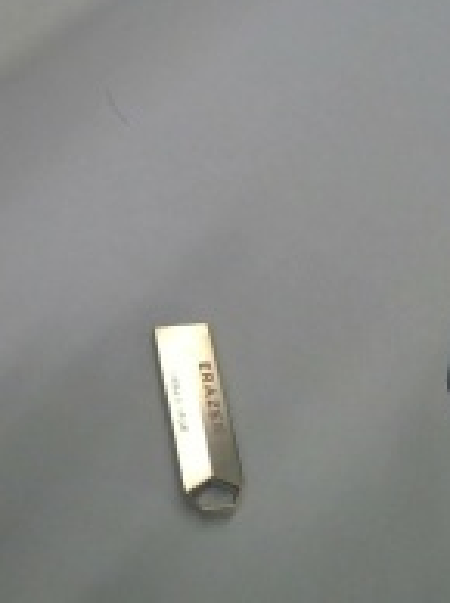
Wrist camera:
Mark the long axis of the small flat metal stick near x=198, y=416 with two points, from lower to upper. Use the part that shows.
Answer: x=219, y=515 and x=178, y=323
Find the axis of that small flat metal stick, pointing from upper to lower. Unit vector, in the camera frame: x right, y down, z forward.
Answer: x=0.21, y=0.89, z=-0.40
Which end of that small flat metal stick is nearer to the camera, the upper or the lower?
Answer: lower
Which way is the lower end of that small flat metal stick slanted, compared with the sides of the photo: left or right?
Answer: right
